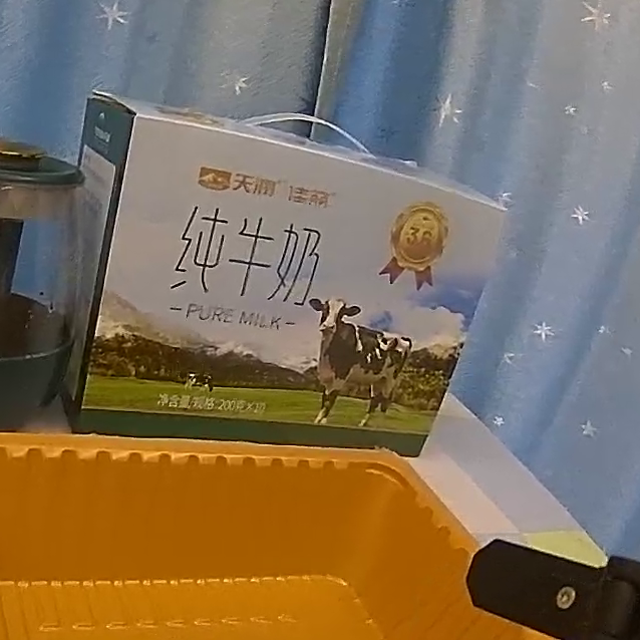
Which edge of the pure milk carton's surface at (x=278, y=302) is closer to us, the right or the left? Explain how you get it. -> Normal (right, down, forward): [0.45, 0.36, -0.82]
Result: Left.
